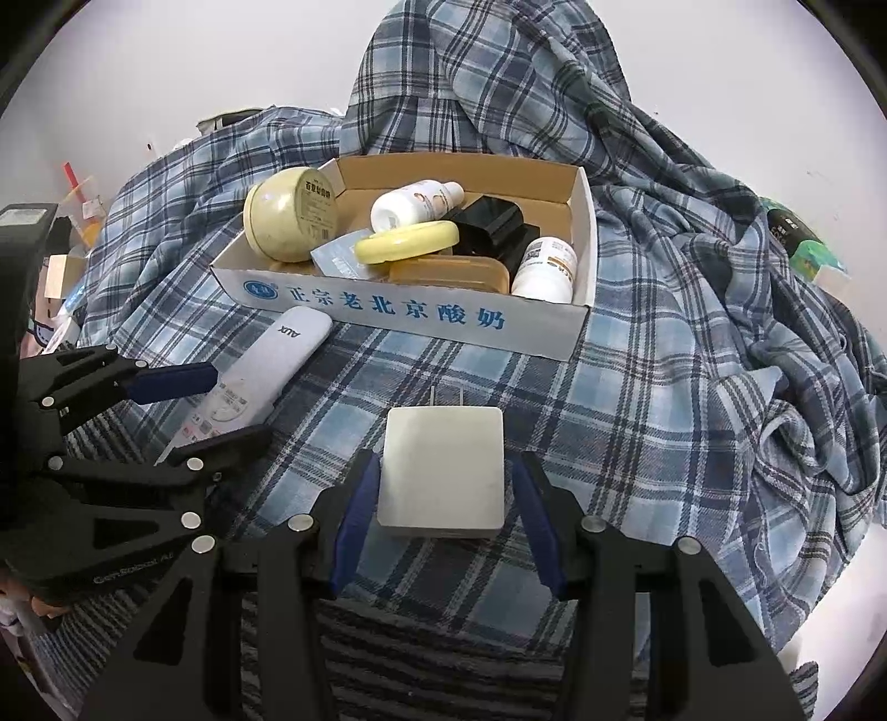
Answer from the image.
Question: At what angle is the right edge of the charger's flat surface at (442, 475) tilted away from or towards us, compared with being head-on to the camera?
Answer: towards us by 4°

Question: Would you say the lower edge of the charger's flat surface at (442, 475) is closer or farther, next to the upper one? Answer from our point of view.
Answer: closer

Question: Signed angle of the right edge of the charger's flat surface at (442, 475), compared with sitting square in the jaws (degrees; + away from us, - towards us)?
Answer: -4

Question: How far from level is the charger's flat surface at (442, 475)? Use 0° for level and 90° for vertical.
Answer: 1°

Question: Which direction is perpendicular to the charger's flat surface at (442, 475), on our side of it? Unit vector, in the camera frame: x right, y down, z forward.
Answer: [-0.06, -0.63, -0.78]

